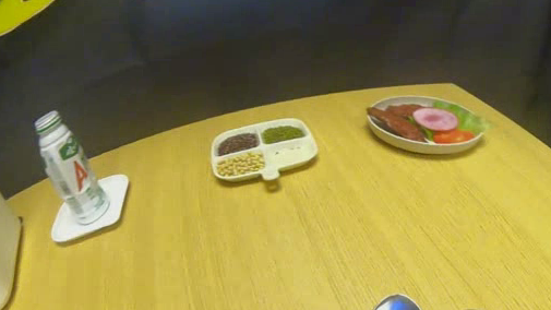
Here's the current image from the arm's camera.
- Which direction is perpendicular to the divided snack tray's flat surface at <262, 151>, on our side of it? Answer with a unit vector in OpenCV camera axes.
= [-0.11, -0.83, -0.55]
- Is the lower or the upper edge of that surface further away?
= upper
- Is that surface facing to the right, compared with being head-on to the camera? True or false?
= false
